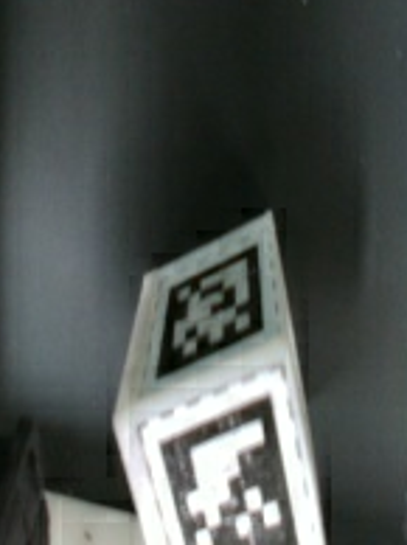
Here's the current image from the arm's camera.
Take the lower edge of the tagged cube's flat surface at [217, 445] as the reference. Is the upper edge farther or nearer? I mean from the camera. nearer
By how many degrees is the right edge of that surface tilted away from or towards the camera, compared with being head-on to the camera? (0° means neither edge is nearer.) 3 degrees towards
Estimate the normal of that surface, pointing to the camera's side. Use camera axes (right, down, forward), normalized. x=-0.06, y=0.44, z=-0.90
